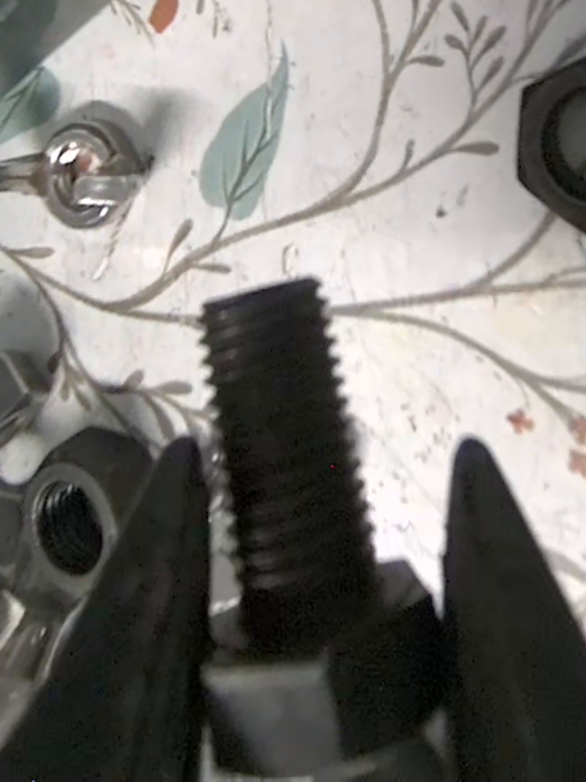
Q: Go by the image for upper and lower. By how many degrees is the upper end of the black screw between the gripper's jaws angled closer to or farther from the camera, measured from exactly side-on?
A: 6 degrees farther.
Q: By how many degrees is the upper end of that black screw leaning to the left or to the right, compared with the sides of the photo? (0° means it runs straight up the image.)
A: 7 degrees left.
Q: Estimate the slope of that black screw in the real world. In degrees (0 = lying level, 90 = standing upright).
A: 21 degrees.
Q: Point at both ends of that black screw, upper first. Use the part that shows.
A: (265, 286) and (311, 648)
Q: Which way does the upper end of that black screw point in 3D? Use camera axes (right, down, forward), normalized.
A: x=-0.16, y=-0.98, z=0.15
